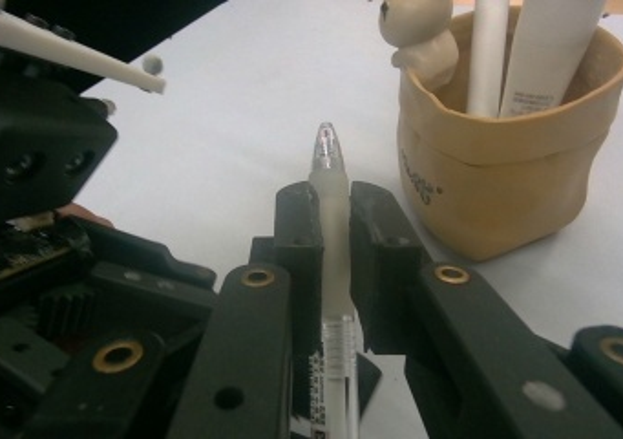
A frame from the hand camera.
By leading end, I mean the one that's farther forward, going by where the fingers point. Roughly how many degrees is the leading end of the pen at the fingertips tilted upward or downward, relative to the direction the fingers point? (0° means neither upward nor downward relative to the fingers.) 49 degrees up
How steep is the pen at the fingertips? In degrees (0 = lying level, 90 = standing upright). 18 degrees
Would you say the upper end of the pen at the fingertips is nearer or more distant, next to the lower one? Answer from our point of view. more distant
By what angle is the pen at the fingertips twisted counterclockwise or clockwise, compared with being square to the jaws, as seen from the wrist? 1 degree CCW
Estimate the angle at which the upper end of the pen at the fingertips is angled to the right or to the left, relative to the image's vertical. 3 degrees left
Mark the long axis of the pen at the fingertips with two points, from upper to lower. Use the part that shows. (327, 123) and (343, 438)
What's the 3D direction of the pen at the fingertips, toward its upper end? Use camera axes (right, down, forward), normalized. [-0.02, -0.92, 0.40]
